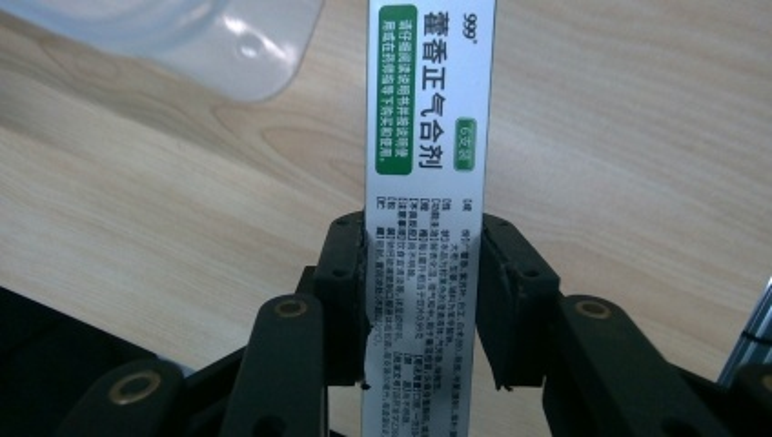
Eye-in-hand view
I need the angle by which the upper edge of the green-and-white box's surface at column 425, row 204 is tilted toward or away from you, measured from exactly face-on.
5° toward.
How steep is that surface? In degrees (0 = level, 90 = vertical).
3°.
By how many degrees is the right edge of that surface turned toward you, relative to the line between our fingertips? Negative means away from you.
3
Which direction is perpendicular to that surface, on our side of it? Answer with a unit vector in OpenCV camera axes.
[-0.04, 0.12, -0.99]
